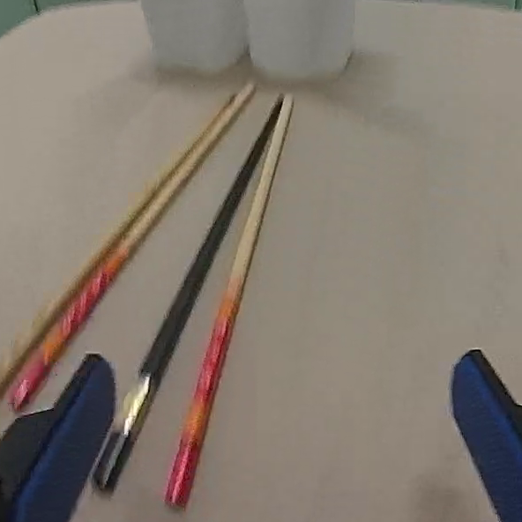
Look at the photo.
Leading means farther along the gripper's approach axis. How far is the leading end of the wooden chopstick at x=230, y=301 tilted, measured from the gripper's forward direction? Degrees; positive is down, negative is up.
-25
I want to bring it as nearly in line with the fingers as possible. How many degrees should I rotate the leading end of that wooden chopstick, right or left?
turn it 9 degrees left
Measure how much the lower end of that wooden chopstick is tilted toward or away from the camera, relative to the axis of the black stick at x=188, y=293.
2 degrees toward the camera
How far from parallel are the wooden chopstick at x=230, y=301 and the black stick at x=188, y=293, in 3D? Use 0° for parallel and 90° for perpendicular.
5 degrees
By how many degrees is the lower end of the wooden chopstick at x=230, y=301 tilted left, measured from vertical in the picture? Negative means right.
16
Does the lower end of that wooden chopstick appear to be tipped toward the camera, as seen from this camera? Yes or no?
yes
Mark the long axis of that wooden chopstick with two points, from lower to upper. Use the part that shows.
x=173, y=507 and x=291, y=95
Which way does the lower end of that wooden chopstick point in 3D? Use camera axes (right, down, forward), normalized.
[-0.18, 0.69, -0.70]
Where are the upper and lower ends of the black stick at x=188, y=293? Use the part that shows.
x=283, y=98 and x=99, y=490
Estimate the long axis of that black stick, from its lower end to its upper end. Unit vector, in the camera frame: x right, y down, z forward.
[0.25, -0.69, 0.68]
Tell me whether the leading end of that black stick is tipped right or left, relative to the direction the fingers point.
right
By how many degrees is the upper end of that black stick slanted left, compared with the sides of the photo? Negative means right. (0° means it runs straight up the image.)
-25
